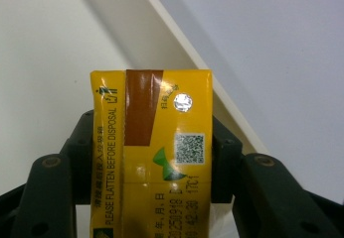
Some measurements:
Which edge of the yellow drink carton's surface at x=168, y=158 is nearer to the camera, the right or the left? the left edge
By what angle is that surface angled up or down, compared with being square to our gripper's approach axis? 22° up
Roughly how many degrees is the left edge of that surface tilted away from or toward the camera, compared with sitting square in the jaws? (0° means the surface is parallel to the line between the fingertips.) 1° away from the camera
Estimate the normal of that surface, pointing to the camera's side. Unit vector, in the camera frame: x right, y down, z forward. (0.17, -0.07, -0.98)
